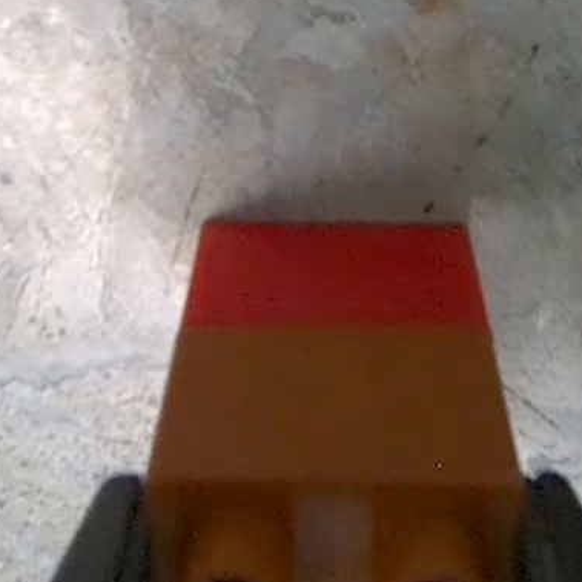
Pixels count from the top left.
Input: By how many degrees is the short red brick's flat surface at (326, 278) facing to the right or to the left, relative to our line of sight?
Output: To the right by 3°.
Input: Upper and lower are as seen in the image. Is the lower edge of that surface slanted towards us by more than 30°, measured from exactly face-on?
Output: Yes.
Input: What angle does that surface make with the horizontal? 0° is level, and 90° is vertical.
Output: 84°.
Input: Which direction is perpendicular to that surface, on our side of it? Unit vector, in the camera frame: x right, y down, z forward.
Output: [0.01, -0.76, -0.65]
